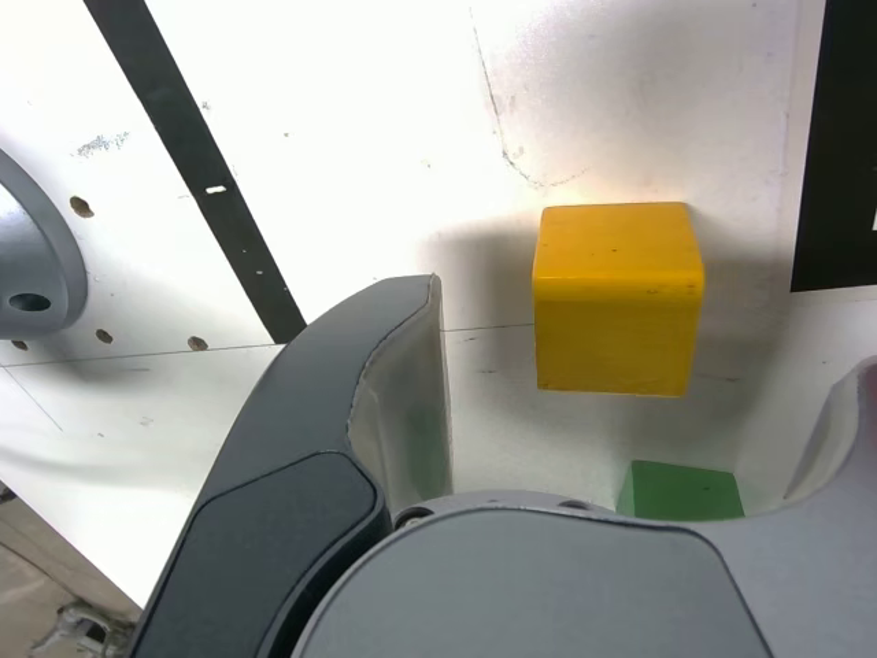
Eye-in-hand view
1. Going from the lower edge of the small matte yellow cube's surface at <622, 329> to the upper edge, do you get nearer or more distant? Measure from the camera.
Nearer.
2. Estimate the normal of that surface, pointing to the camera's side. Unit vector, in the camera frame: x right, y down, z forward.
x=-0.23, y=0.59, z=-0.77
